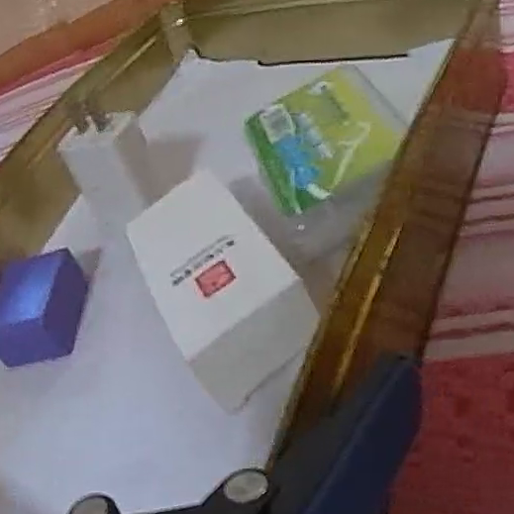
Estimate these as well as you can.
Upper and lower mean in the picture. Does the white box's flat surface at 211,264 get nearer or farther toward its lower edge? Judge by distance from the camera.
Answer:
nearer
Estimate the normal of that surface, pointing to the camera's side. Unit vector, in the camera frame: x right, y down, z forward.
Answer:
(-0.38, -0.68, -0.63)
